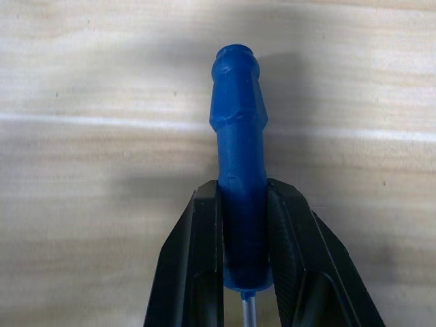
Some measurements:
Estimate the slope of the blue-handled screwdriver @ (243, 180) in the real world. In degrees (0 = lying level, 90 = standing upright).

4 deg

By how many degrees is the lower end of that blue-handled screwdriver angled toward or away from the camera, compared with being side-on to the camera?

7 deg toward

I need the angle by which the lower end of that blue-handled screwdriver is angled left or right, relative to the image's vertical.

4 deg right

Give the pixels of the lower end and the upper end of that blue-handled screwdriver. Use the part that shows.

(251, 325) and (234, 44)

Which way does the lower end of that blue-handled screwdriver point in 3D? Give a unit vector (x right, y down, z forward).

[0.05, 0.98, -0.17]

